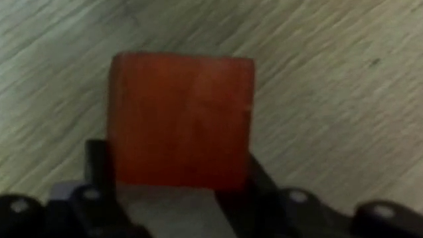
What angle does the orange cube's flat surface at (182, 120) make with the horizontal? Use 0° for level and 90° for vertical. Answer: 11 deg
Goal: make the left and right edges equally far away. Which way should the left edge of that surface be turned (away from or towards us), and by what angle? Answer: turn it away from us by 8 deg
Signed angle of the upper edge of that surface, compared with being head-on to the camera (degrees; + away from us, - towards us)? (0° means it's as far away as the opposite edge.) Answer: -3
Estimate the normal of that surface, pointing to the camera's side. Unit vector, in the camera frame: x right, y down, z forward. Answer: x=0.19, y=0.04, z=-0.98
